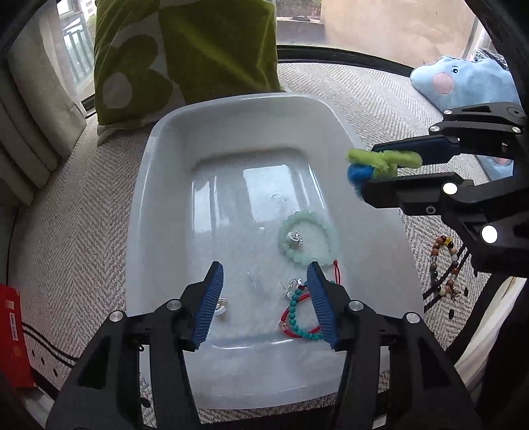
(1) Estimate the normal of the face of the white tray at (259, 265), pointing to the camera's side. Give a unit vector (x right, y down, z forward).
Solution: (0.01, -0.46, -0.89)
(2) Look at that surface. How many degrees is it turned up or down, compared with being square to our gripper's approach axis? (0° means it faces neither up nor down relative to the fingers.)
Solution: Up by 42 deg.
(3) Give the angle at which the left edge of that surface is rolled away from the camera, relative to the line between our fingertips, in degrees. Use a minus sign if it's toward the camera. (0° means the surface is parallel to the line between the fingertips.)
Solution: 0
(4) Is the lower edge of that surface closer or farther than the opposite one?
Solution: Closer.
